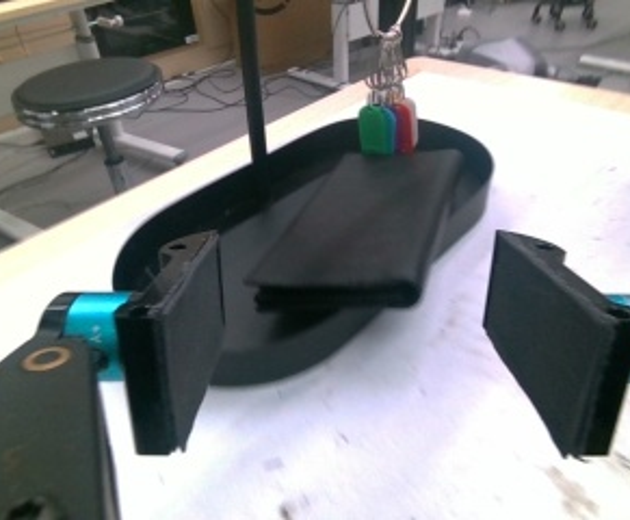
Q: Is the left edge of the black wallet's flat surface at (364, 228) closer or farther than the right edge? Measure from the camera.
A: Farther.
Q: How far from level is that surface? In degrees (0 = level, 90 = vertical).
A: 10°.
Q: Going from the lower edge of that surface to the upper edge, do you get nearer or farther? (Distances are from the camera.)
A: Farther.
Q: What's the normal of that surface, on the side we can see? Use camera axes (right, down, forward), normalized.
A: (-0.16, -0.84, -0.51)
